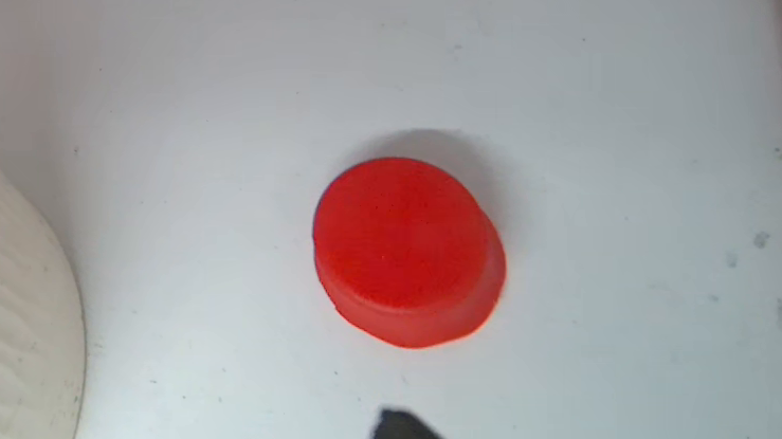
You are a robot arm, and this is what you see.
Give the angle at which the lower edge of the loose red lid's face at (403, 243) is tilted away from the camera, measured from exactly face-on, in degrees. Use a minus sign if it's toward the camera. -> -17
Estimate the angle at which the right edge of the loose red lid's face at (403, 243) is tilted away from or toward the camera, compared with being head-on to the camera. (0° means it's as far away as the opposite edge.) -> Toward the camera by 3 degrees
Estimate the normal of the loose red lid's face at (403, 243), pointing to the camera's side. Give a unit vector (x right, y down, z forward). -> x=-0.07, y=-0.32, z=-0.94
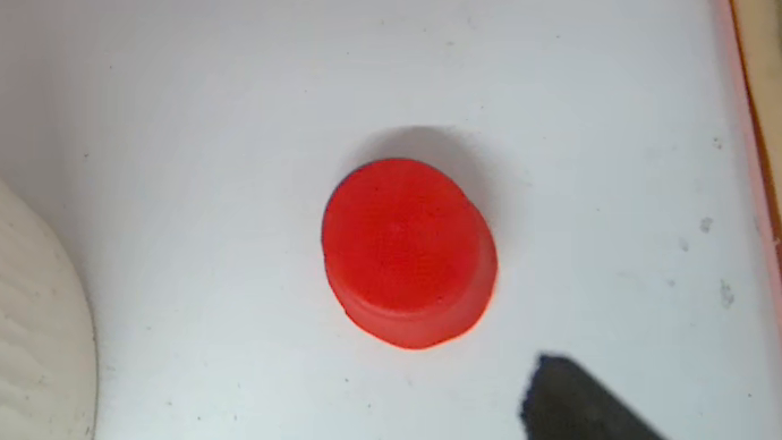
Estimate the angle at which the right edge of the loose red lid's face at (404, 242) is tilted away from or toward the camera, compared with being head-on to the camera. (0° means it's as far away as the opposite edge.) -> Toward the camera by 5 degrees
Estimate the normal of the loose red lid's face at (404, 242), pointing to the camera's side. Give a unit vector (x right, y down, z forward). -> x=-0.10, y=-0.27, z=-0.96
